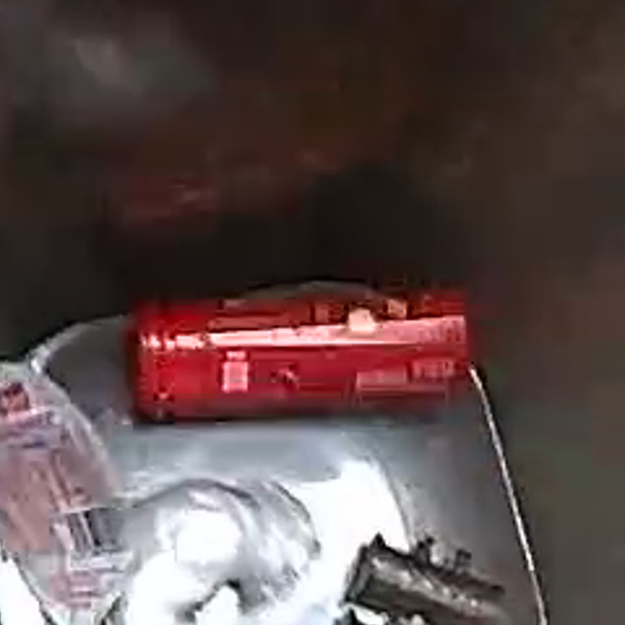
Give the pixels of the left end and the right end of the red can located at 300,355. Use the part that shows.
129,365 and 470,343
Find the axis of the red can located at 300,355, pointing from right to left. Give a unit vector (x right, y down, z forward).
[-0.98, 0.06, -0.17]
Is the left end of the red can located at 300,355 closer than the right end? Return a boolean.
true
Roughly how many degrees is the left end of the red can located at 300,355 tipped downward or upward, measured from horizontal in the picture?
down by 4°
